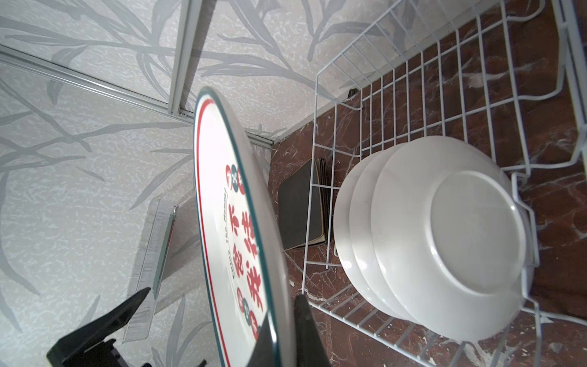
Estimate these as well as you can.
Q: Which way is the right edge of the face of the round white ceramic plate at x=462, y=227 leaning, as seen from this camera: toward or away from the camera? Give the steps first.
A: Normal (right, down, forward): (0.20, -0.20, -0.96)
Result: away from the camera
